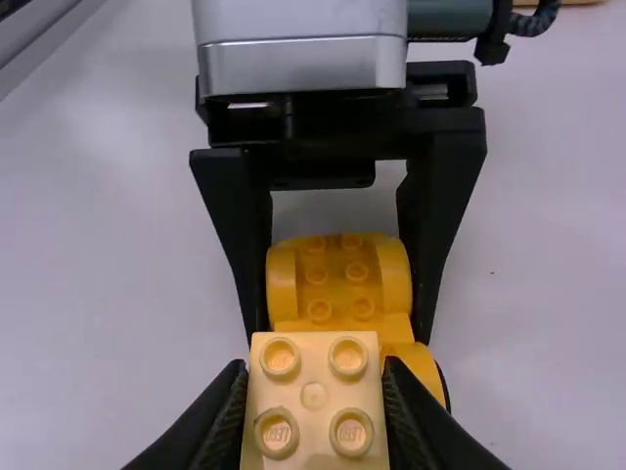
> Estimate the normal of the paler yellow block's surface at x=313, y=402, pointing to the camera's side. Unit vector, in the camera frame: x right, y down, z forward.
[-0.05, -0.56, -0.83]
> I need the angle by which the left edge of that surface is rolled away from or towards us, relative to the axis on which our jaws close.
2° away from us
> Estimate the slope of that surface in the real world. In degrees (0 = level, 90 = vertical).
6°
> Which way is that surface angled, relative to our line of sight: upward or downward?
upward
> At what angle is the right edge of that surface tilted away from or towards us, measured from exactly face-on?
3° towards us
